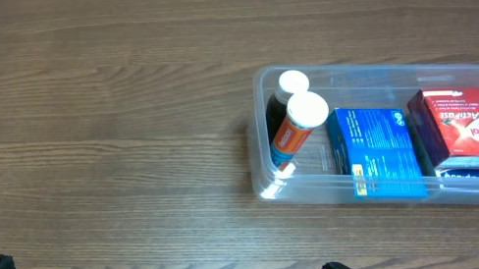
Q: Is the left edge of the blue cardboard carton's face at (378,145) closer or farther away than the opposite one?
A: Closer.
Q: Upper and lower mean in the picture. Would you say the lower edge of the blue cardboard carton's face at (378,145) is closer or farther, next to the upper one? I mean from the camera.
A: Closer.
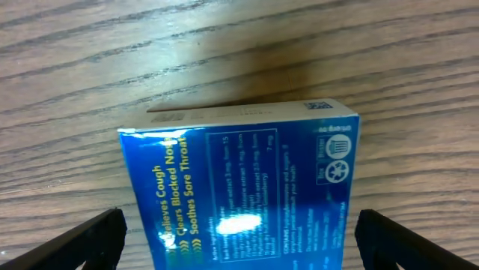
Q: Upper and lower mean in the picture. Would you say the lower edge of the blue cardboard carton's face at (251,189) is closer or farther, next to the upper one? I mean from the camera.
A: Farther.
